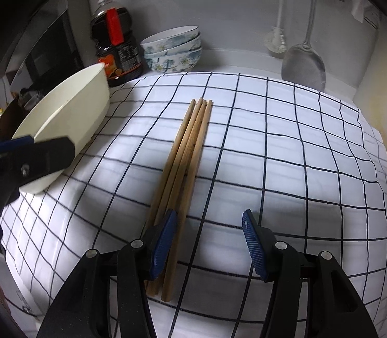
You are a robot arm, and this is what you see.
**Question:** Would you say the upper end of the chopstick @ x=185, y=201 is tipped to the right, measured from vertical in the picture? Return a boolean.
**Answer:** true

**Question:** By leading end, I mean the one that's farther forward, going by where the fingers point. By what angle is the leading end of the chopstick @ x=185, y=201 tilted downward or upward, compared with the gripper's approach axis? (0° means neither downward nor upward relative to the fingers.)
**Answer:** 45 degrees up

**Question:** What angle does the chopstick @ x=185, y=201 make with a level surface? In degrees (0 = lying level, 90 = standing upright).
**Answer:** 0 degrees

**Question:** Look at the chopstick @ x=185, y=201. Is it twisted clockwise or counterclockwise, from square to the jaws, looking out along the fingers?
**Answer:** CW

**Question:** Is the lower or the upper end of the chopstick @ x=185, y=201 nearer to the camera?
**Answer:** lower

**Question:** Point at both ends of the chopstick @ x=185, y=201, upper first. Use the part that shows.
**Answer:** x=210, y=100 and x=165, y=301

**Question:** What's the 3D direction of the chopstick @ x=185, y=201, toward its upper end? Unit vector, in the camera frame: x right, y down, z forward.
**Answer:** [0.20, -0.83, 0.52]

